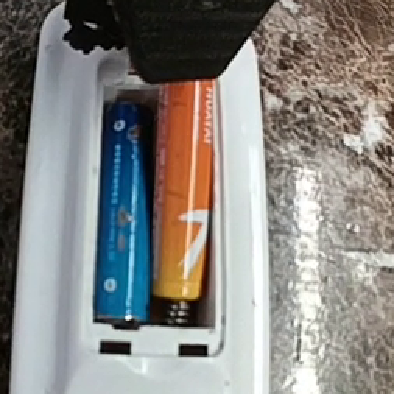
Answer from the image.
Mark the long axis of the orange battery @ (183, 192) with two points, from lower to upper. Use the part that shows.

(177, 303) and (188, 80)

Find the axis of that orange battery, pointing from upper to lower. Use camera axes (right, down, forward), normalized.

x=-0.05, y=0.98, z=-0.22

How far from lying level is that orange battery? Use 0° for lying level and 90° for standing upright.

8 degrees

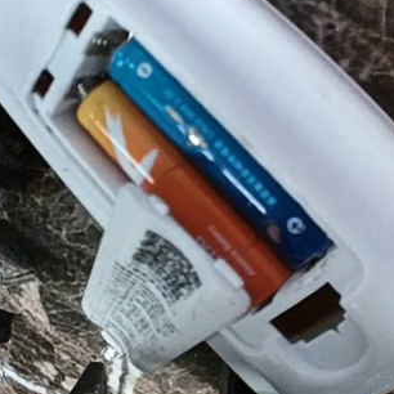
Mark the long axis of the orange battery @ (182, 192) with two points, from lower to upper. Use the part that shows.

(278, 289) and (87, 95)

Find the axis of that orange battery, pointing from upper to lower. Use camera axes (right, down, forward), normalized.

x=0.70, y=0.70, z=-0.18

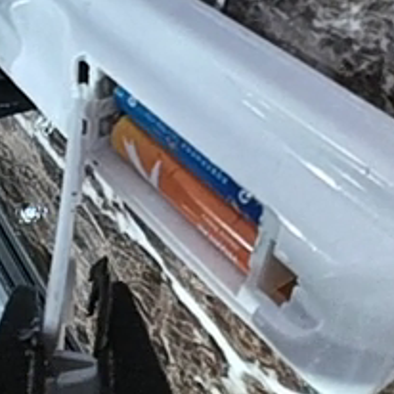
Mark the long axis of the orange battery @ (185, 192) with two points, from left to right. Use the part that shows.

(113, 126) and (259, 258)

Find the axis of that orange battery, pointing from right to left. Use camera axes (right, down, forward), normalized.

x=-0.64, y=-0.58, z=0.50

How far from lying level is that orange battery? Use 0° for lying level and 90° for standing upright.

0 degrees

